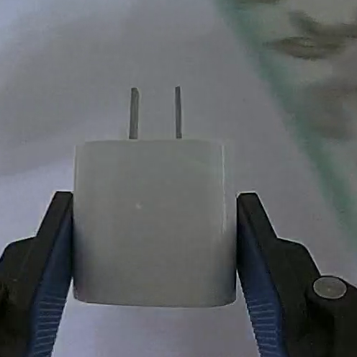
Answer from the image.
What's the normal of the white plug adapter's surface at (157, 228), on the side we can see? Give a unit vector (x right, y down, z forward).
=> x=-0.04, y=-0.04, z=-1.00
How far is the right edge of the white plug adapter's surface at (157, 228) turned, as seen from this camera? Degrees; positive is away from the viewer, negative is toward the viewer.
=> -5
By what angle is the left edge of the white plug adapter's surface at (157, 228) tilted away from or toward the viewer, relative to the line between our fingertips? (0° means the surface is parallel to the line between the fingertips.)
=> Away by 6°.
